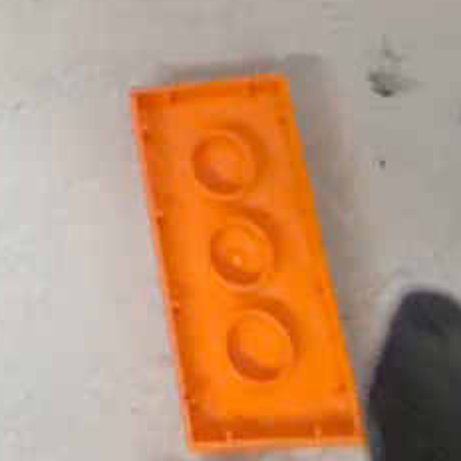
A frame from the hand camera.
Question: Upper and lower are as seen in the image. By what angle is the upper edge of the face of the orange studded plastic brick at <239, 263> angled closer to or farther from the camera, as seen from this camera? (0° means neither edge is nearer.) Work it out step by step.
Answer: Normal (right, down, forward): x=-0.03, y=-0.14, z=-0.99
Result: Farther by 7 degrees.

